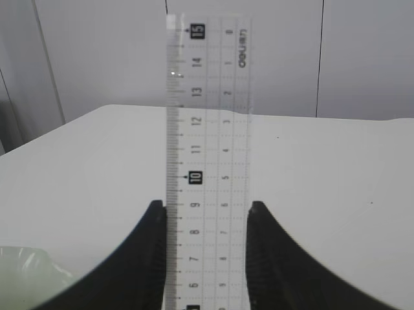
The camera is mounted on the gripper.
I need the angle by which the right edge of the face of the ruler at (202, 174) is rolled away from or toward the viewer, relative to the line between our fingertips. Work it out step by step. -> Normal (right, down, forward): x=0.04, y=0.16, z=-0.99
Line between the fingertips: x=1.00, y=-0.01, z=0.02
Result: Away by 1 degree.
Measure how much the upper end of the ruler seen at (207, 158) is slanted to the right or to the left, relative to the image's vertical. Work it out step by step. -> Ends: upper (207, 14); lower (207, 309)
Result: 0 degrees.
